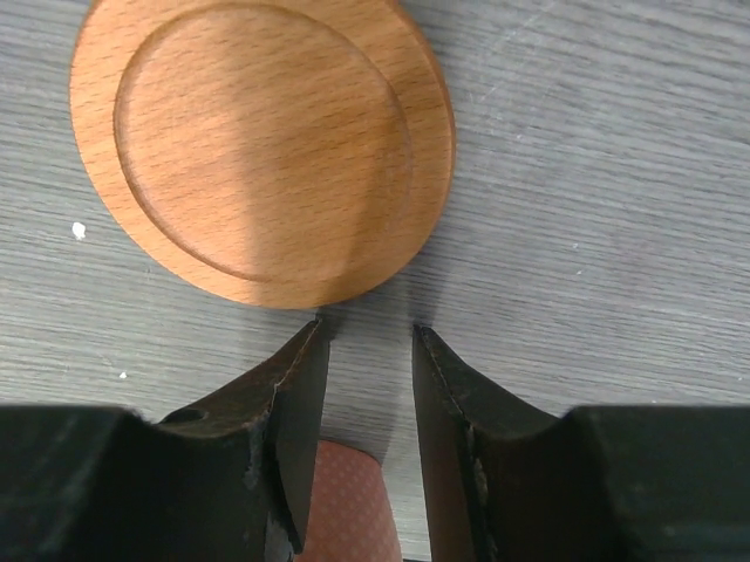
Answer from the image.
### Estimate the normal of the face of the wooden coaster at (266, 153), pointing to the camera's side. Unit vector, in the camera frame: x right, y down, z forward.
[-0.02, 0.60, -0.80]

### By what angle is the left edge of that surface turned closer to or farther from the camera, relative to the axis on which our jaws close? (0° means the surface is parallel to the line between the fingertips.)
farther by 1°

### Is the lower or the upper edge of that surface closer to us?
upper

